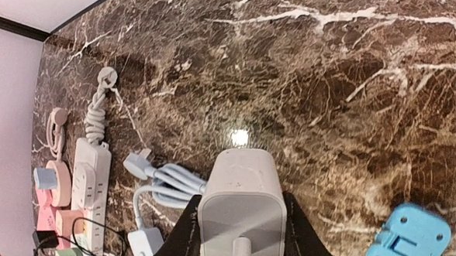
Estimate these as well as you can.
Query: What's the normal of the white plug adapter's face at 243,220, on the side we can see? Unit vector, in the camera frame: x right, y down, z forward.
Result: [-0.05, 0.25, -0.97]
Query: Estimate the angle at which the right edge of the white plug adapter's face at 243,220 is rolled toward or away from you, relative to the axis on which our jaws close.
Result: 0°
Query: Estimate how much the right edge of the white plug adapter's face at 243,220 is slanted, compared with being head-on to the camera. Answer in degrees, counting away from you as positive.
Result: 0
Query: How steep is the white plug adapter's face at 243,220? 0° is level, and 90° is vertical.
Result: 34°
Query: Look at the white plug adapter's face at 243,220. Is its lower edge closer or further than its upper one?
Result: further
